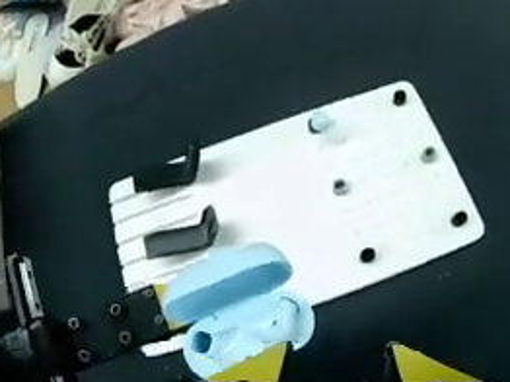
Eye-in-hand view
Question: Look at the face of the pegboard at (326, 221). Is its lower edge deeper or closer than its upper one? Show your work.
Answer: Normal (right, down, forward): (-0.20, -0.34, -0.92)
Result: closer

